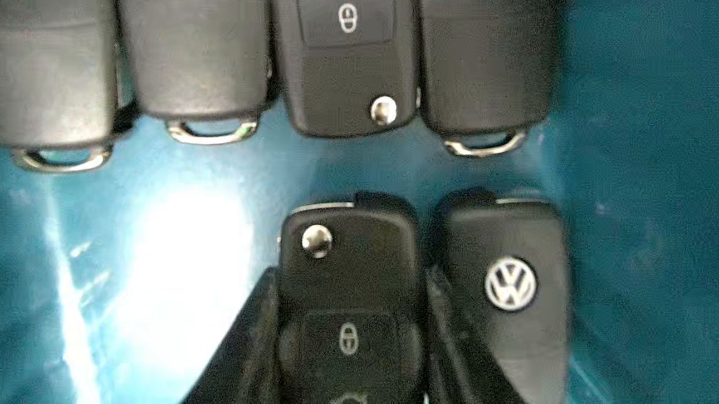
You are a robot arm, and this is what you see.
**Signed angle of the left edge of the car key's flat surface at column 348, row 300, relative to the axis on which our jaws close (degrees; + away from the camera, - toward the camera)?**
-1

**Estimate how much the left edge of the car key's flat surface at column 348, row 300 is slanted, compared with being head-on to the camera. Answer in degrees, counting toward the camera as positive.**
-2

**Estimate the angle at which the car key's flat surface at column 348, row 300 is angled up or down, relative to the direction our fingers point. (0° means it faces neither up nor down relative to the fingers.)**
42° up

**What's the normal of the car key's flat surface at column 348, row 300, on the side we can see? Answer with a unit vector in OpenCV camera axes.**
(-0.01, 0.05, -1.00)

